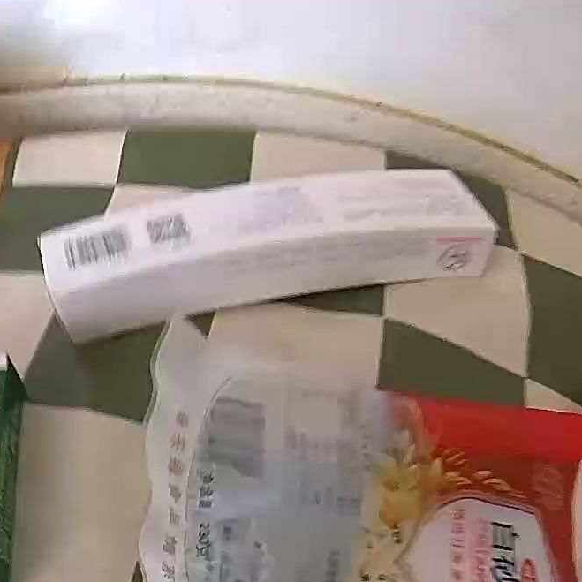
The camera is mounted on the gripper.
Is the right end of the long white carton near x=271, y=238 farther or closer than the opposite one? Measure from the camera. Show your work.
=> Ends: right x=494, y=219; left x=50, y=294
Axis, left to right (right, down, forward): (0.93, -0.22, 0.29)
Result: Farther
